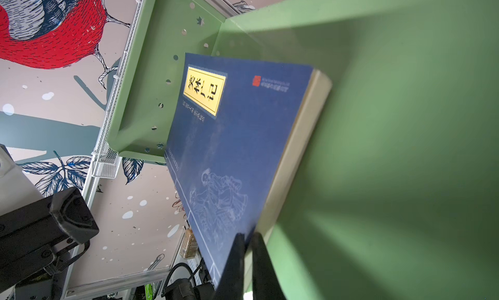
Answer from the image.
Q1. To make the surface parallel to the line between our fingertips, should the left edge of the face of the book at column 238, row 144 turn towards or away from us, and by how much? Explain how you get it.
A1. Normal (right, down, forward): x=-0.77, y=-0.13, z=-0.63
Line between the fingertips: x=1.00, y=0.00, z=0.01
Result: turn it towards us by 51 degrees

